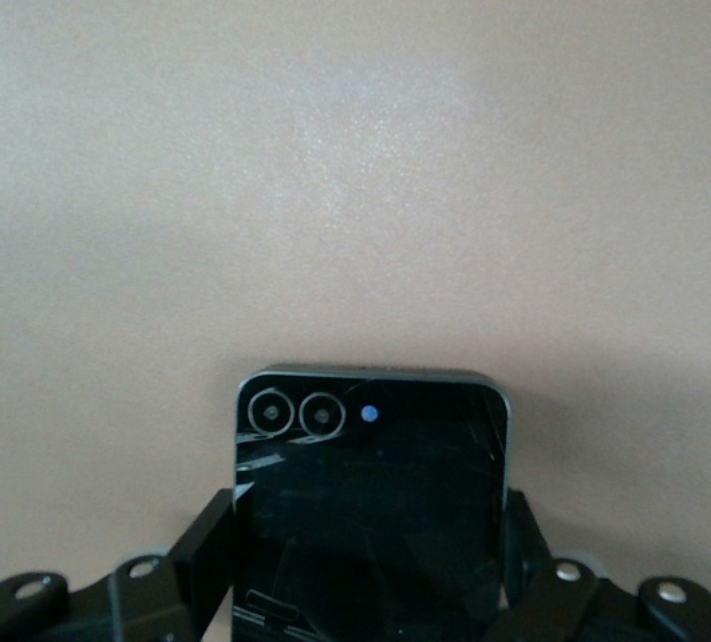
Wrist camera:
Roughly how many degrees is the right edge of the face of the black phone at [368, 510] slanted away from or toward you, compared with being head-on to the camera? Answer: 6° toward.
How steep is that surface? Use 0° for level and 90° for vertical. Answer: 4°.
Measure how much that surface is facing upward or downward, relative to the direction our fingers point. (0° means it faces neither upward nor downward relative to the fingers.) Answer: 6° up.
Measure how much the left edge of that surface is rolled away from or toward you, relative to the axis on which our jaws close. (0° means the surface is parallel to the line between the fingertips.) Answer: 2° away.
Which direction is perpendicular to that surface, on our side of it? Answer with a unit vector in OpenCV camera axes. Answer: (-0.13, 0.01, -0.99)
